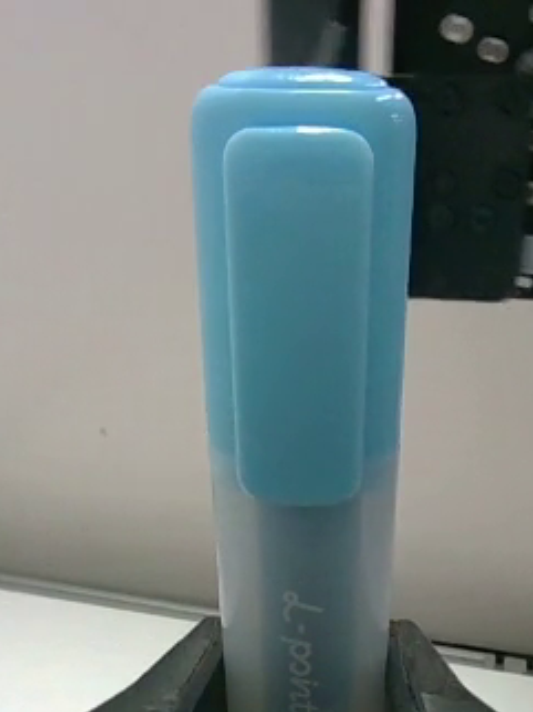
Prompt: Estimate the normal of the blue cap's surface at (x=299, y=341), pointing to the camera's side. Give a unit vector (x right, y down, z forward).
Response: x=-0.02, y=0.31, z=-0.95

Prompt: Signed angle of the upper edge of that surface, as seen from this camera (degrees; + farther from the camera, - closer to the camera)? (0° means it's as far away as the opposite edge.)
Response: -17

